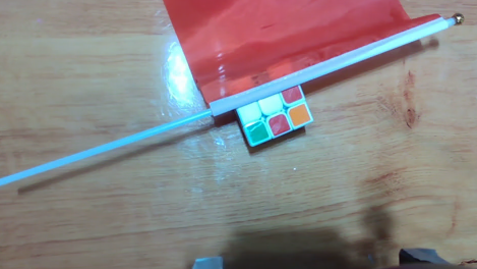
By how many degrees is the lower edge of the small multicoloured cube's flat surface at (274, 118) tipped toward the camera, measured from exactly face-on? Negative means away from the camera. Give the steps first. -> Normal (right, down, forward): [0.02, 0.00, -1.00]
Result: 2
